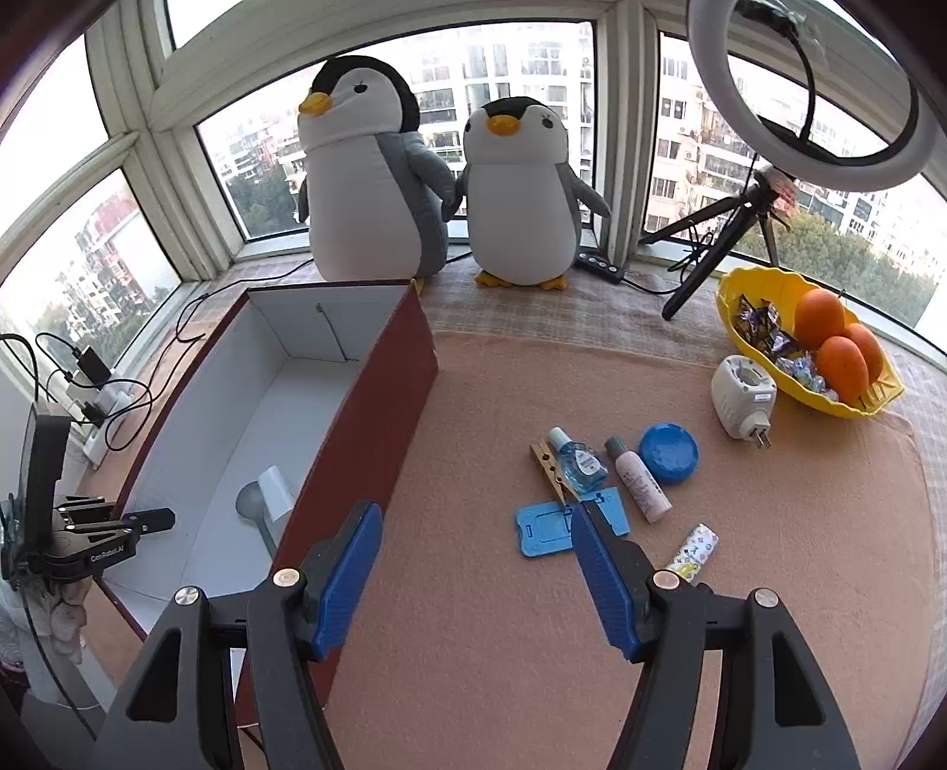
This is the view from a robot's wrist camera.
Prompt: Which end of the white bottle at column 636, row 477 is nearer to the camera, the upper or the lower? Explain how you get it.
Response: Ends: lower column 662, row 516; upper column 609, row 438
Axis, upper to lower (right, down, forward): x=0.35, y=0.65, z=-0.67
Result: lower

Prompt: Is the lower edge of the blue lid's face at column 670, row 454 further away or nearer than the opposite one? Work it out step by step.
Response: Normal (right, down, forward): x=-0.13, y=-0.58, z=-0.80
Result: nearer

